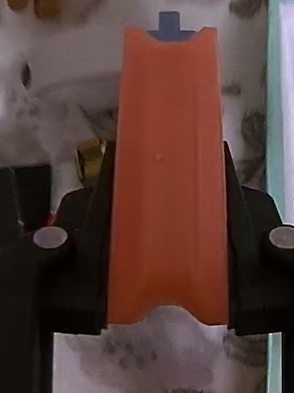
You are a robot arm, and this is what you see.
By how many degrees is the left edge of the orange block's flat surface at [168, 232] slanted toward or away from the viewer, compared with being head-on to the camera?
away from the viewer by 6°
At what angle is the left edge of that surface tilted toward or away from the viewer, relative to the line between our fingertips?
away from the viewer by 7°
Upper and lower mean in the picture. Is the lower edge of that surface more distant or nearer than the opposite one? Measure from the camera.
nearer
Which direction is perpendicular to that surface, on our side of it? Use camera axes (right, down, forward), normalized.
x=-0.14, y=-0.35, z=-0.93
